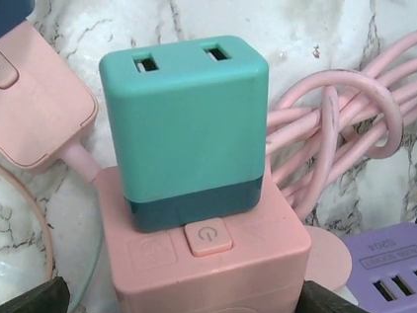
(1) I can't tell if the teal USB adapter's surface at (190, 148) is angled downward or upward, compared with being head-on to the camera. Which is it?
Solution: Down.
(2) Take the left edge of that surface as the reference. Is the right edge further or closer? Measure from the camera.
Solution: Further.
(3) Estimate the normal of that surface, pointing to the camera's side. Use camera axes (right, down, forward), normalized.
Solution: [0.28, 0.49, -0.83]
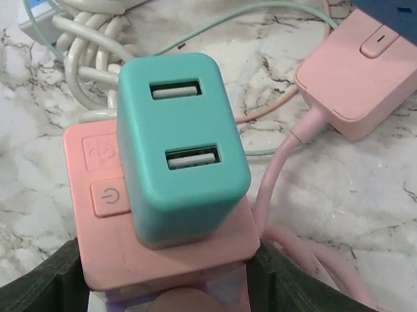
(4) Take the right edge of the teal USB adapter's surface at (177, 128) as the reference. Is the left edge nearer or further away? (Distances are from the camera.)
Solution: Nearer.
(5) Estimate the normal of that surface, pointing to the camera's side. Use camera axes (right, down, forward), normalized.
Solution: [0.21, -0.37, -0.90]
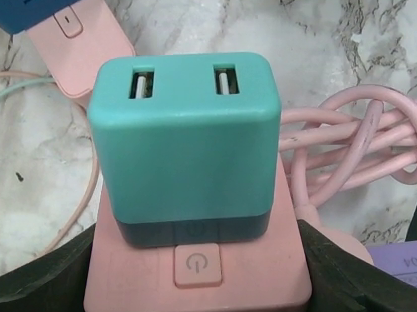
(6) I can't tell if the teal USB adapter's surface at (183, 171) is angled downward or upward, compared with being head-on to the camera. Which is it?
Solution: Down.
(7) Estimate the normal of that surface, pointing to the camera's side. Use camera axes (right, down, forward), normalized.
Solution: [0.05, 0.64, -0.76]
